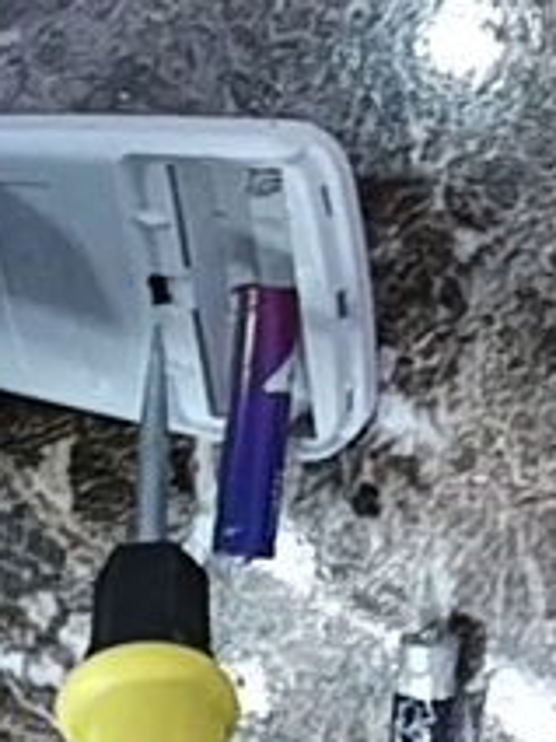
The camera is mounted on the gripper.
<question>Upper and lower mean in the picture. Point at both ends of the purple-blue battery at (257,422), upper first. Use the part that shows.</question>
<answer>(275,286) and (239,559)</answer>
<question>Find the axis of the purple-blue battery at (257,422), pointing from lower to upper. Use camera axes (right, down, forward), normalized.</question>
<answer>x=0.13, y=-0.99, z=0.08</answer>
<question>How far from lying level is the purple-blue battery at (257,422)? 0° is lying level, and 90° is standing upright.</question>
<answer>8°</answer>
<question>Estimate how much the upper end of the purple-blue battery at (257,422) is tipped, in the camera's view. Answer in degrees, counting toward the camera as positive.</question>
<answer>-2</answer>
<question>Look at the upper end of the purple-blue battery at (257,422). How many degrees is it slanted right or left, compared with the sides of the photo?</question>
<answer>right by 7°</answer>
